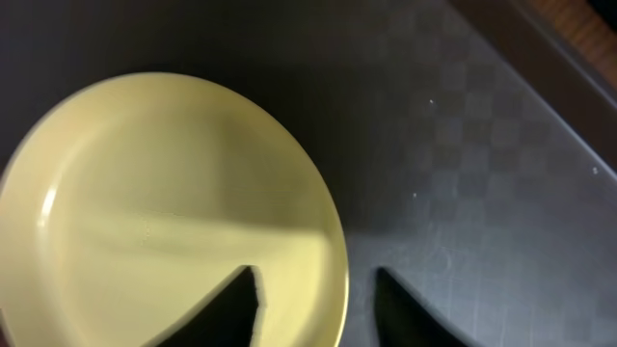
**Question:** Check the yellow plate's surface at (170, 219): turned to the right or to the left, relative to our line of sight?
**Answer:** Left.

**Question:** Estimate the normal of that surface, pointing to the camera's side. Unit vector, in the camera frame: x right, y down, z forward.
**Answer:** (-0.16, 0.04, -0.99)

